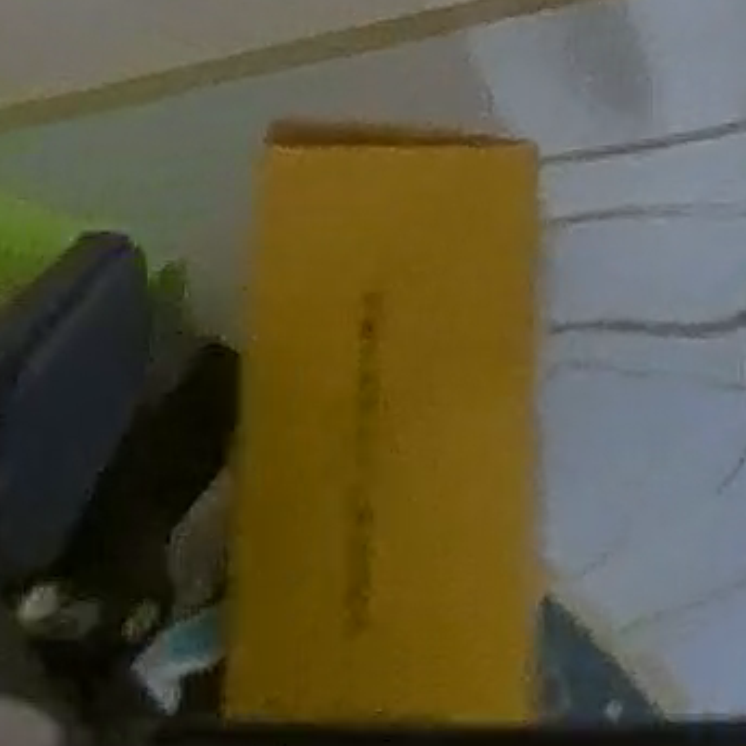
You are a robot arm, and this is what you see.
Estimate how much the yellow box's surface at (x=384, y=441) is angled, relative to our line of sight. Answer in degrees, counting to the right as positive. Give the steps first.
Normal (right, down, forward): (-0.20, -0.17, -0.96)
Result: -11

